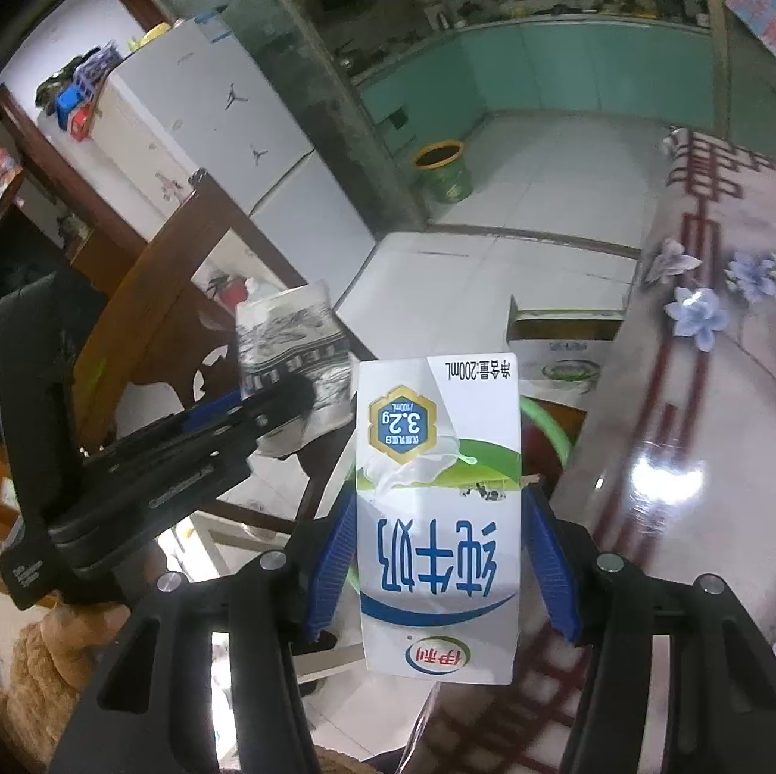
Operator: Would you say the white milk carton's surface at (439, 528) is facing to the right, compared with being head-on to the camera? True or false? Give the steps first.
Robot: Normal (right, down, forward): [-0.34, -0.19, -0.92]
Result: False
